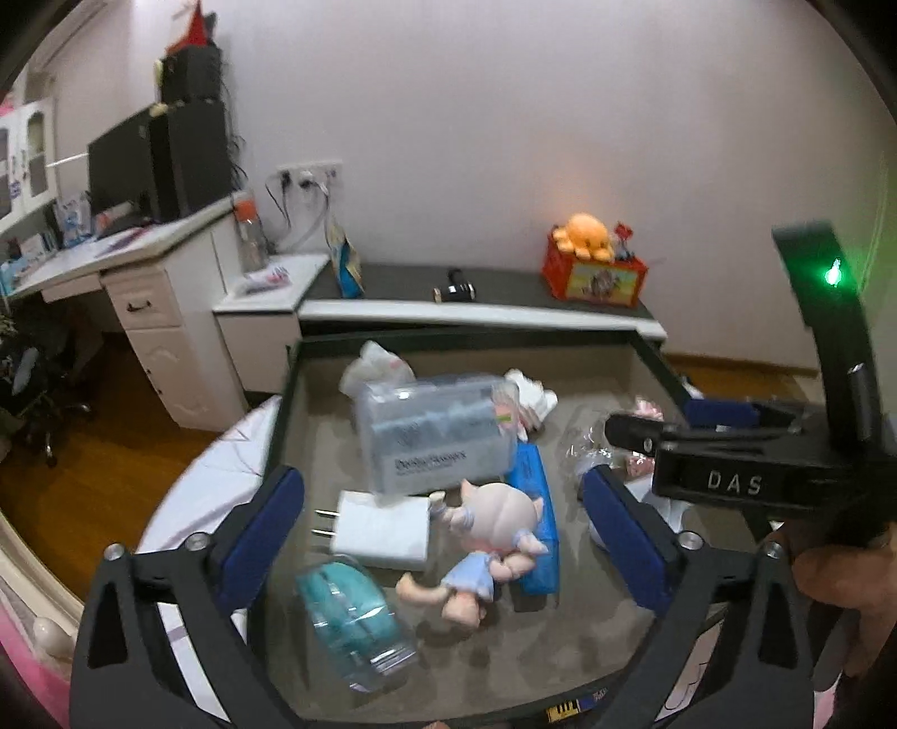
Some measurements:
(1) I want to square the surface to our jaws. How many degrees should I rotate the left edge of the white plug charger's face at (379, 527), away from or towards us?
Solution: turn it 1 deg away from us
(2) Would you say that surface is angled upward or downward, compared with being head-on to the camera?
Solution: upward
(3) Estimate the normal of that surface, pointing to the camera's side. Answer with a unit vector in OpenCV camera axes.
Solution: (0.05, -0.74, -0.67)
